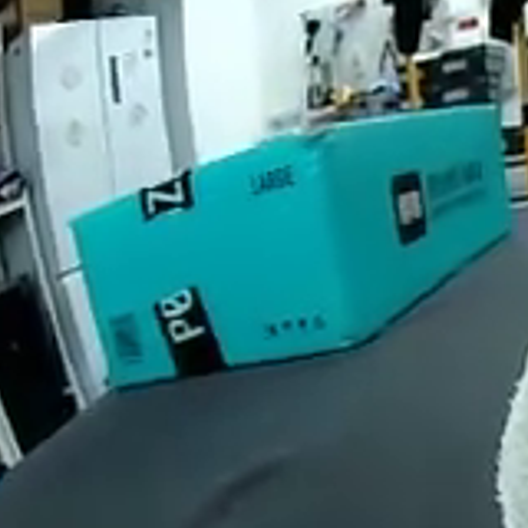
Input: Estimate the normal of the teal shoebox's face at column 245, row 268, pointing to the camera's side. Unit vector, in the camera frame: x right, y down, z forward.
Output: x=-0.55, y=0.26, z=-0.79
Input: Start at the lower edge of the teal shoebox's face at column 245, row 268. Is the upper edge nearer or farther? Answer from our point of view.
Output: nearer
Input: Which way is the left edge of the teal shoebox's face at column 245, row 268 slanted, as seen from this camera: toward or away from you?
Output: away from me
